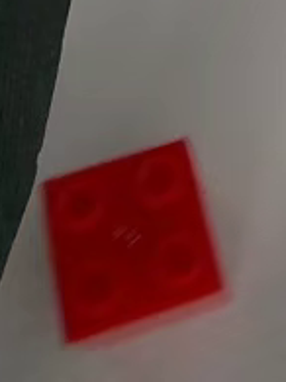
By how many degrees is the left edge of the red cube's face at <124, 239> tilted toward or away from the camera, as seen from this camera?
6° away
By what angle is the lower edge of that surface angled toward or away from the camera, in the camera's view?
9° toward
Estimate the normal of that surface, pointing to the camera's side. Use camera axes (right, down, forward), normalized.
x=-0.08, y=-0.20, z=-0.98
